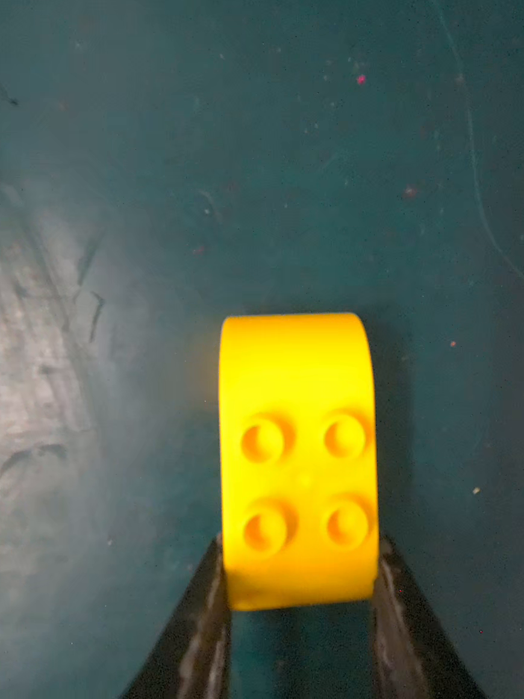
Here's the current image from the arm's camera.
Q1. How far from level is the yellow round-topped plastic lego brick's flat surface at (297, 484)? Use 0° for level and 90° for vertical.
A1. 1 degree.

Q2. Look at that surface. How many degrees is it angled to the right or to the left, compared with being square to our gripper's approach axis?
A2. Right by 6 degrees.

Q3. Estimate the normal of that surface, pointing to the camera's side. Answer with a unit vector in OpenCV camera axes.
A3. x=0.02, y=-0.02, z=-1.00

